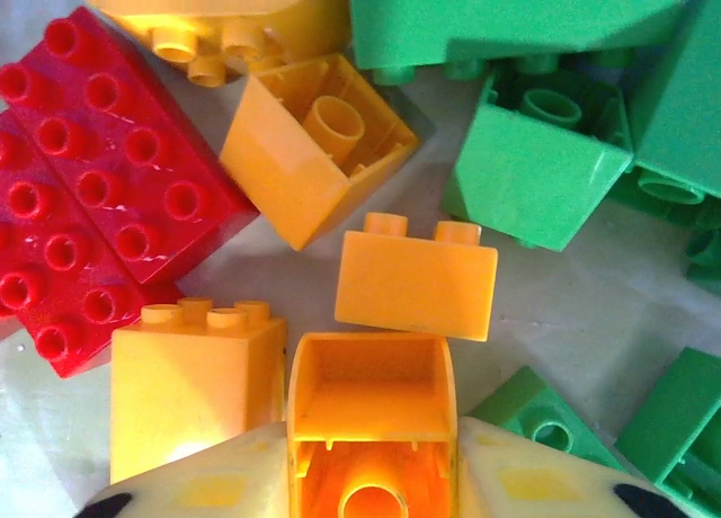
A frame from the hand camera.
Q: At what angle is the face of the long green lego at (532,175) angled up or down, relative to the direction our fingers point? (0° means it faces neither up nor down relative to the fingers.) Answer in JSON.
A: {"direction": "down", "degrees": 19}
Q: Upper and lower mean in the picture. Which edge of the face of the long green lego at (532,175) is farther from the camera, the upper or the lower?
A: Lower.
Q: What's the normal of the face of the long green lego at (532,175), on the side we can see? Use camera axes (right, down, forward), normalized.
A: x=-0.30, y=0.65, z=-0.70
